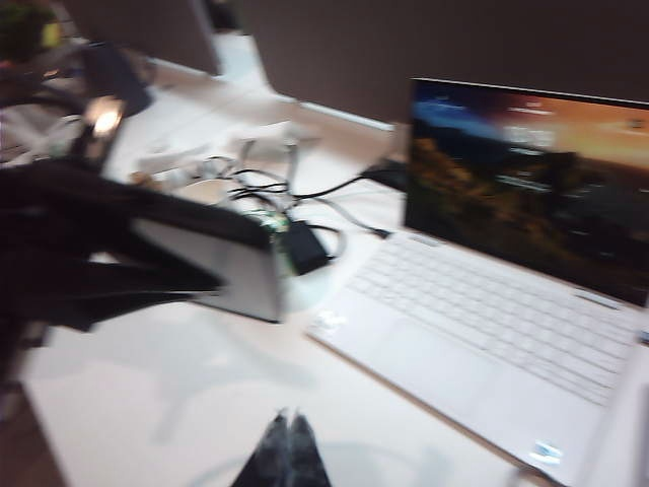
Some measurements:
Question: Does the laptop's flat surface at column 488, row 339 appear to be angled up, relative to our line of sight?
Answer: Yep.

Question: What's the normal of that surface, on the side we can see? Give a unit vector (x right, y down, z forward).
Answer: [-0.22, -0.75, -0.63]

